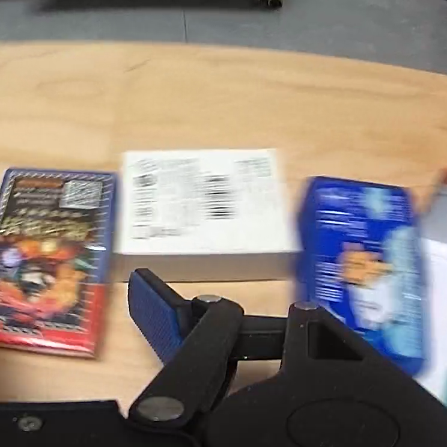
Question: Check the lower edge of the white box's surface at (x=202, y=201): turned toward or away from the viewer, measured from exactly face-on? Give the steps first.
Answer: Normal (right, down, forward): (0.13, -0.55, -0.82)
Result: toward

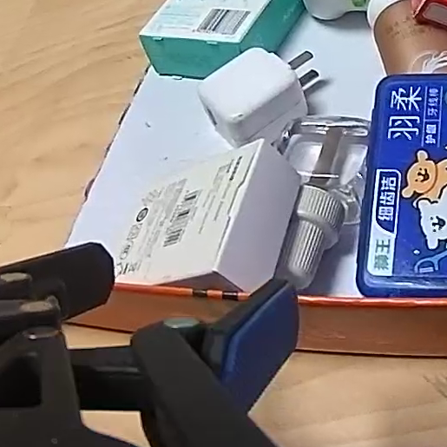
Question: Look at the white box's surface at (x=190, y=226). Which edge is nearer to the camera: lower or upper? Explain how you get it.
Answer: Normal (right, down, forward): (-0.68, -0.55, -0.48)
Result: lower

